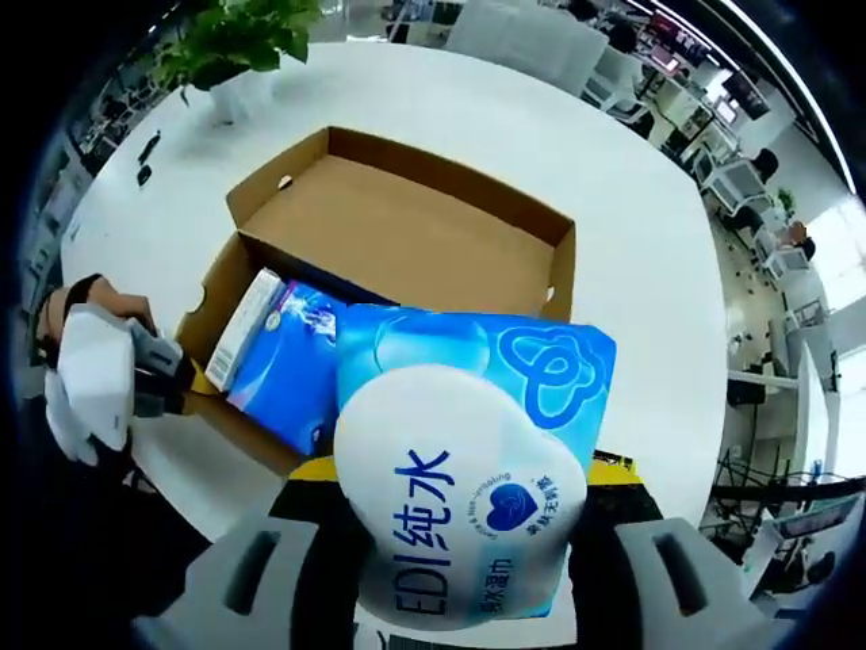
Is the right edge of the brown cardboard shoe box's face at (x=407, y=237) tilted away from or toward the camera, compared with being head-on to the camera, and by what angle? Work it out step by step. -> Normal (right, down, forward): (0.19, -0.45, -0.87)
Result: 10 degrees away from the camera
